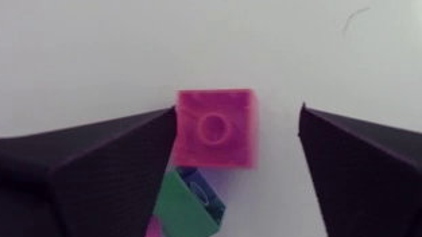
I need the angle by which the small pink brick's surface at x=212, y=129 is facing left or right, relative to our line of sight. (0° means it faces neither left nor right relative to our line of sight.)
left by 11°
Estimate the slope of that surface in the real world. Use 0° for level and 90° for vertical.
4°
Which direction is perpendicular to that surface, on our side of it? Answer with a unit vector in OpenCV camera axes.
x=-0.19, y=-0.02, z=-0.98
